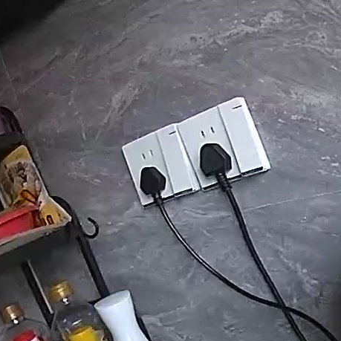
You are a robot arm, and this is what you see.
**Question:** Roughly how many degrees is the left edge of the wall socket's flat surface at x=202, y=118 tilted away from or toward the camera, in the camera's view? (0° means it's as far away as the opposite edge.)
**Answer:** 33 deg away

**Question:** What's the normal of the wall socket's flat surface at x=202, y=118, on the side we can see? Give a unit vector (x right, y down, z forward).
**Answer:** (-0.60, 0.06, -0.80)

